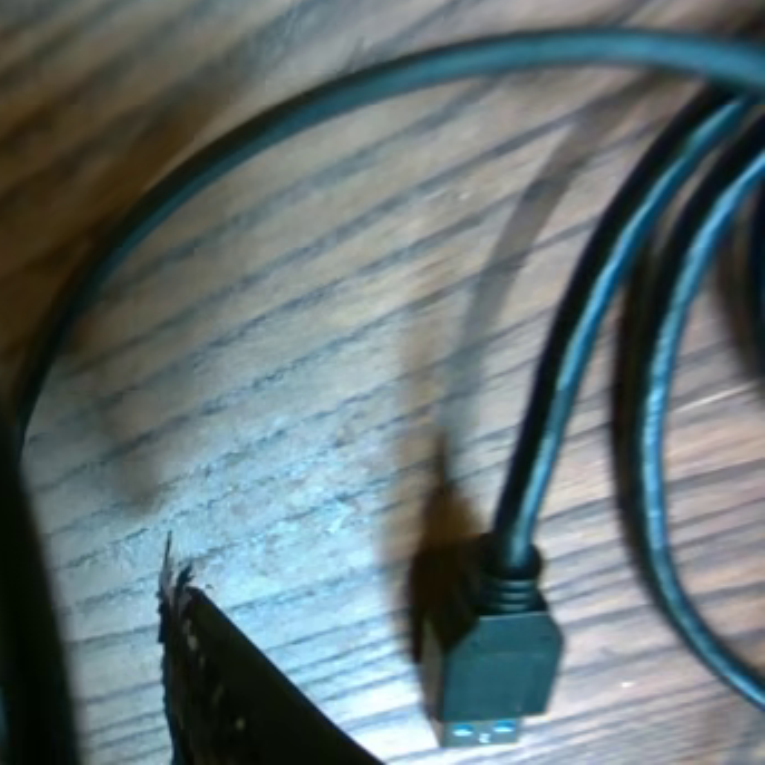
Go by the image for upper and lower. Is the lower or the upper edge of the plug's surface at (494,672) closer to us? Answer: upper
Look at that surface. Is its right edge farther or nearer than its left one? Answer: farther
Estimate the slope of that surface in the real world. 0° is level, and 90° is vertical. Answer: 10 deg
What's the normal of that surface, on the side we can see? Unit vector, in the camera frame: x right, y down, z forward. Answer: x=0.28, y=0.54, z=-0.79
